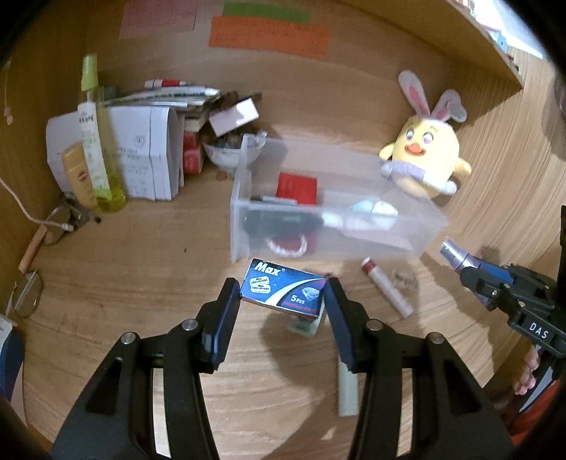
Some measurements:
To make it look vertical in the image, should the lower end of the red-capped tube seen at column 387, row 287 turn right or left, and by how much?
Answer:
Turn it 39° left
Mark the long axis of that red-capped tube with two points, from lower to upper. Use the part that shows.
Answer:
column 409, row 315 and column 363, row 259
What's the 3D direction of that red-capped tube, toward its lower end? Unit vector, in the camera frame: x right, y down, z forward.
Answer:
(0.53, 0.70, -0.48)
